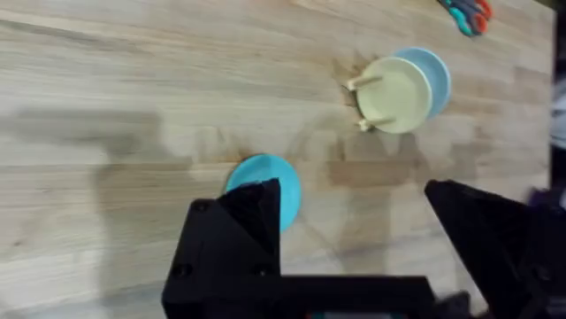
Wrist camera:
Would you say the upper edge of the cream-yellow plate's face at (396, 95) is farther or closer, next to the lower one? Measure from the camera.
Closer.
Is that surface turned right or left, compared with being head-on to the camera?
Left.
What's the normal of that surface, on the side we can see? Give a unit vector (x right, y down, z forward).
[-0.71, 0.39, -0.59]
